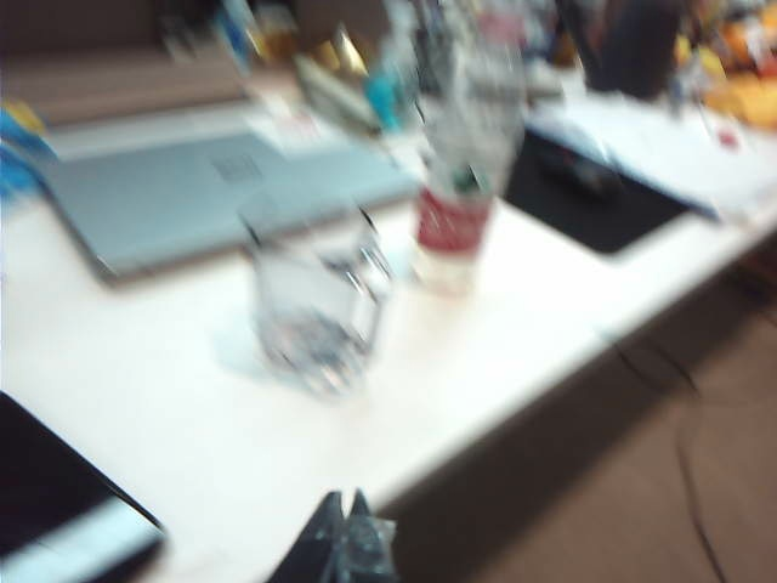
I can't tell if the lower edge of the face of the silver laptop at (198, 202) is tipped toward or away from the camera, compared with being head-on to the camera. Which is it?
toward the camera
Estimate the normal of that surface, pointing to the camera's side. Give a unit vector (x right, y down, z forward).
(0.11, -0.79, -0.60)
